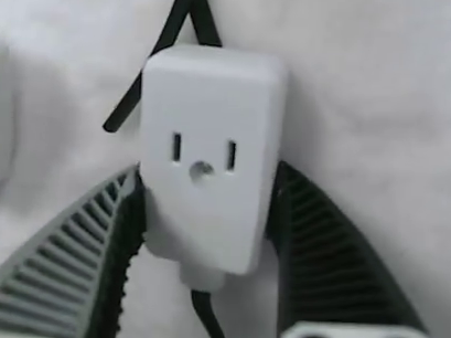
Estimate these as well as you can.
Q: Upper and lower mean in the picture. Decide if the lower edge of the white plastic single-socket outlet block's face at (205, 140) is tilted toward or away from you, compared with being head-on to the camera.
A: Away from me
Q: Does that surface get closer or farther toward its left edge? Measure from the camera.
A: Farther
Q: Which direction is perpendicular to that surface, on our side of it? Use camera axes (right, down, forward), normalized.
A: x=-0.23, y=0.47, z=-0.86
